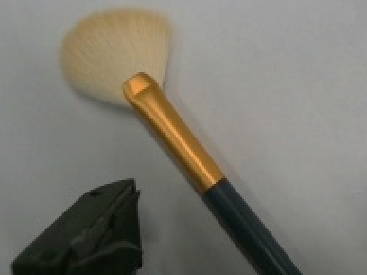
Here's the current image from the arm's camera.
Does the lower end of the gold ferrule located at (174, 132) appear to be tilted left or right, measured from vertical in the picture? right
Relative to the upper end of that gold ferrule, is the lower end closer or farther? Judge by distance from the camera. closer
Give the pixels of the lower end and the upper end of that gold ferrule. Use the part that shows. (214, 185) and (131, 77)
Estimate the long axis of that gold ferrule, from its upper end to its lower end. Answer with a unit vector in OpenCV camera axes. x=0.59, y=0.78, z=-0.21
